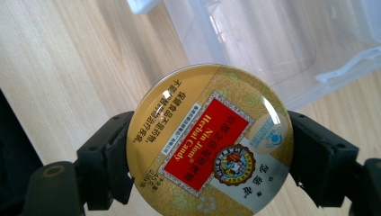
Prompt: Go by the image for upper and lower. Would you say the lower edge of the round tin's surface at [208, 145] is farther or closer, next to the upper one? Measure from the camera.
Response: Farther

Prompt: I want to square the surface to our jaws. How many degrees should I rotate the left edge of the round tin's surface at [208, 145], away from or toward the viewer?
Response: 0°

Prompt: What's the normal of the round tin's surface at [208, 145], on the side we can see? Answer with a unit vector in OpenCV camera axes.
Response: (0.01, 0.09, -1.00)

